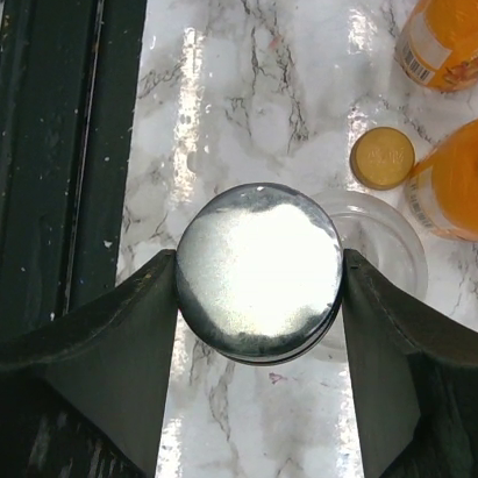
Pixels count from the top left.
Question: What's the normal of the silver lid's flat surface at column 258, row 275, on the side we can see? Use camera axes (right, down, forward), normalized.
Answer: x=-0.13, y=-0.22, z=-0.97

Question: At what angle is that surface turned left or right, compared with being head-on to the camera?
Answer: Left by 5°

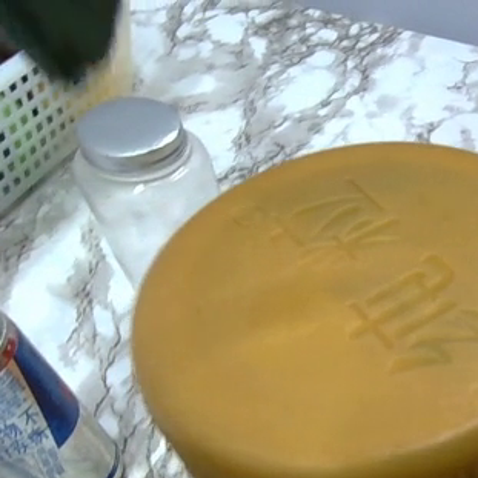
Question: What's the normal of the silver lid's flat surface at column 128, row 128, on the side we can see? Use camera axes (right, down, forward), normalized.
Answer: x=-0.15, y=-0.67, z=-0.73

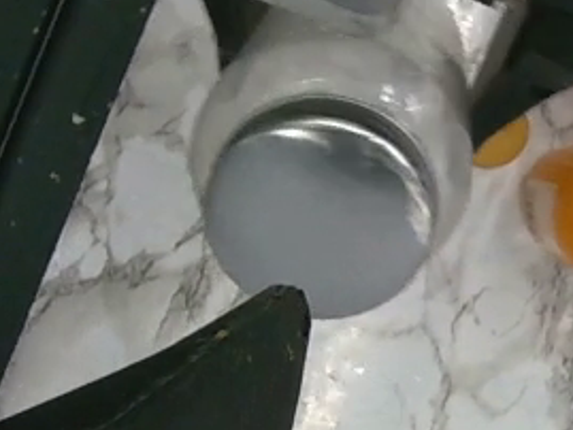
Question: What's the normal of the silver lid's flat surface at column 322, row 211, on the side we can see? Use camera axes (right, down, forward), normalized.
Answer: x=-0.13, y=0.45, z=-0.89

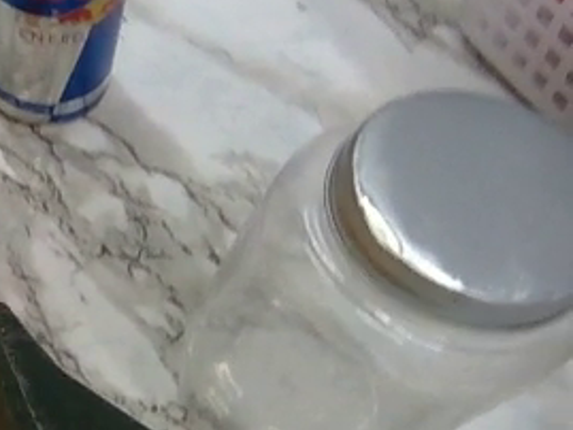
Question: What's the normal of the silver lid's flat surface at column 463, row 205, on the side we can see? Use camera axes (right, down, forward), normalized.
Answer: x=0.25, y=-0.50, z=-0.83

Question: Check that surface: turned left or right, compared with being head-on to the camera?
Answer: Right

